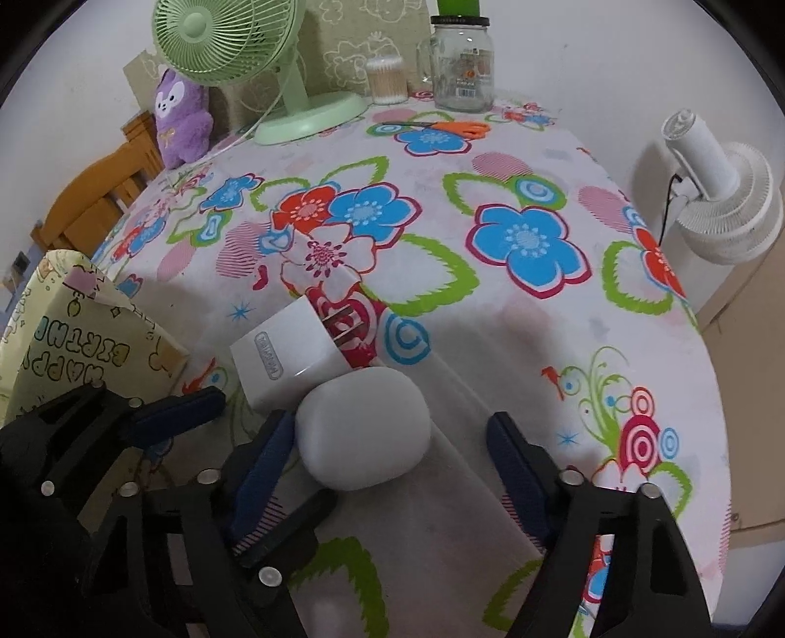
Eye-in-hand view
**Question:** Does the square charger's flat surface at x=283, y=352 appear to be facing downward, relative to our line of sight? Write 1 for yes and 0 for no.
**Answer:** 0

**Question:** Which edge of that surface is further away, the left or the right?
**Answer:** The left edge

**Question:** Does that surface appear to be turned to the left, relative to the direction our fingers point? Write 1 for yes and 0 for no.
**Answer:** 1

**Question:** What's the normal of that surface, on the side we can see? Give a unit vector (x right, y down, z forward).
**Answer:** (-0.14, -0.53, -0.84)

